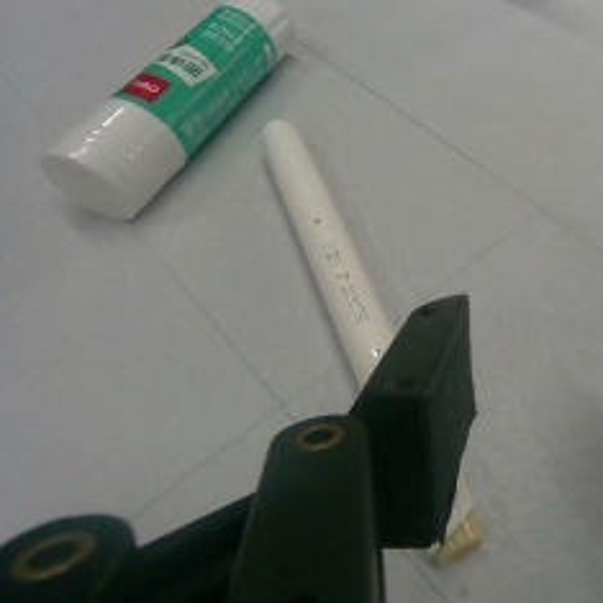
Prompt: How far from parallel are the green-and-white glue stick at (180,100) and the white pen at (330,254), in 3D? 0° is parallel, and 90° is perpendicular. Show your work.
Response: Ends: left (68,198); right (284,9)
Axis, right to left (right, down, forward): x=-0.48, y=0.77, z=-0.42
Other ends: upper (270,122); lower (385,374)
Other axis, lower to upper: x=-0.26, y=-0.71, z=0.66
Result: 45 degrees

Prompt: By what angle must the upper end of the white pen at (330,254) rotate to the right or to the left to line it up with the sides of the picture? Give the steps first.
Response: Ends: upper (270,122); lower (385,374)
Result: Turn it 25 degrees right

